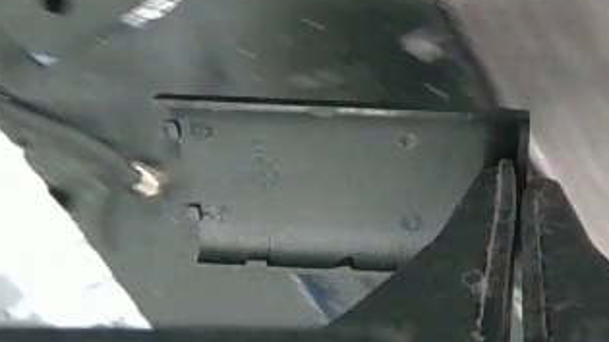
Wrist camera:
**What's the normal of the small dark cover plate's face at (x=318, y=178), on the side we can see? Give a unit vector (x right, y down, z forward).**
(-0.28, 0.35, -0.89)

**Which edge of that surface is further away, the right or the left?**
Left.

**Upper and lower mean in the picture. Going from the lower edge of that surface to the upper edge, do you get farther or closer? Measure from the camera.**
Closer.

